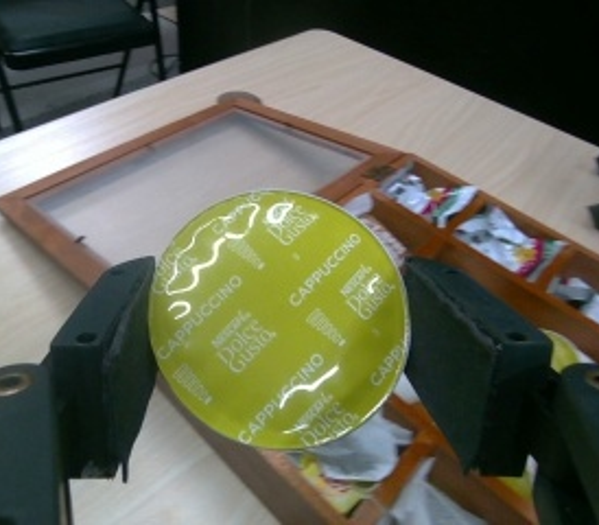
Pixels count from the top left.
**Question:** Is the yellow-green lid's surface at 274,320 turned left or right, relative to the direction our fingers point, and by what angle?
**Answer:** Left by 3 degrees

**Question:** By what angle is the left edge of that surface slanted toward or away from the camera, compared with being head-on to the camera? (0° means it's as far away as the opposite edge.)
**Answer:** Toward by 2 degrees

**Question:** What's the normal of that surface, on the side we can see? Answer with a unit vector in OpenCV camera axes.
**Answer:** x=0.09, y=-0.26, z=-0.96

